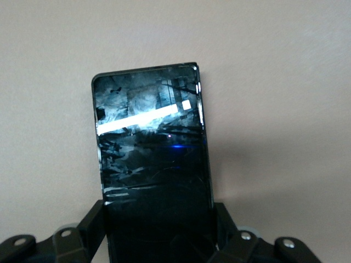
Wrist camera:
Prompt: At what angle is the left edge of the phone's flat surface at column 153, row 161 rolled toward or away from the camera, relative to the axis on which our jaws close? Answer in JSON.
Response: {"direction": "away", "degrees": 1}

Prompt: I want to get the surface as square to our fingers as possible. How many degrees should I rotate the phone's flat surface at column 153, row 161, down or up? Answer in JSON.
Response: {"turn": "down", "degrees": 7}

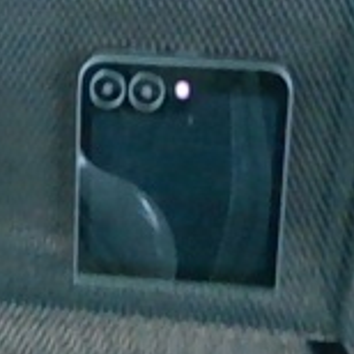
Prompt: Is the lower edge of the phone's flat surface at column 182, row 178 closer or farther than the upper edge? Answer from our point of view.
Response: Farther.

